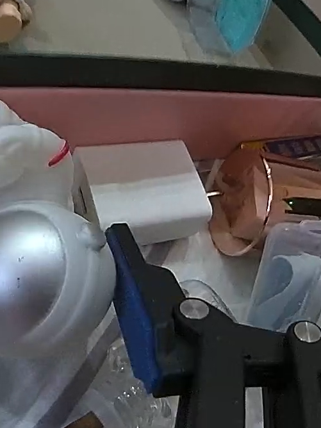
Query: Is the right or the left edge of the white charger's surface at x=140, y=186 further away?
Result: The right edge.
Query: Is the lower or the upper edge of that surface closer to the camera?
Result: The lower edge.
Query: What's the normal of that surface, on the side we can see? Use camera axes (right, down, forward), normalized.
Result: x=0.40, y=-0.46, z=-0.79
